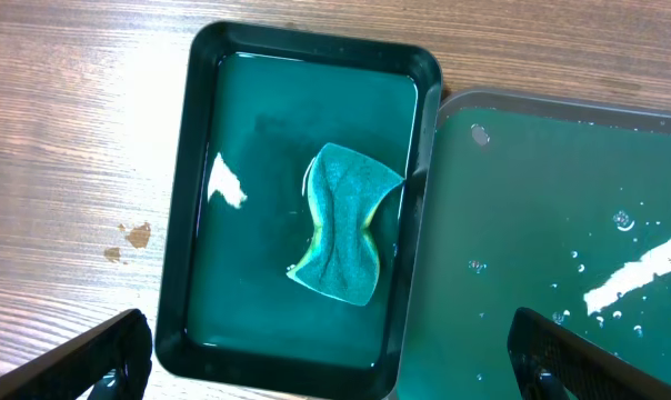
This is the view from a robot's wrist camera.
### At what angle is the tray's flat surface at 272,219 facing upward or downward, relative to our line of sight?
Down by 5 deg.

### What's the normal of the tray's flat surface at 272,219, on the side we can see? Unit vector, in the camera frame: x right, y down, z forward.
[0.00, 0.03, -1.00]

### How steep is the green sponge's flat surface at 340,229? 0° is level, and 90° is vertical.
1 deg.

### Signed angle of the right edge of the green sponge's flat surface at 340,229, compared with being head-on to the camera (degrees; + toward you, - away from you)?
0

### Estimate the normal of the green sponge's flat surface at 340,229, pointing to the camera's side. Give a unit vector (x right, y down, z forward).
[-0.01, 0.03, -1.00]

